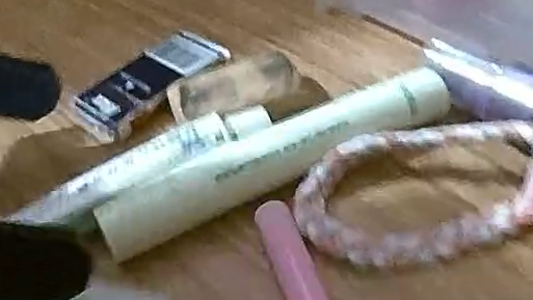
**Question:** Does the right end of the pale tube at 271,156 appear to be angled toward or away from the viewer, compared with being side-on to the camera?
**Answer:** away

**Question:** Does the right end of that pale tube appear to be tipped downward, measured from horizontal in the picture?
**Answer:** no

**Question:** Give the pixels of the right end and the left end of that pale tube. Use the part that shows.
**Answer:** 444,82 and 104,241

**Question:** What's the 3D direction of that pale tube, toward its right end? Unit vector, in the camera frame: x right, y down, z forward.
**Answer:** (0.87, -0.40, 0.30)

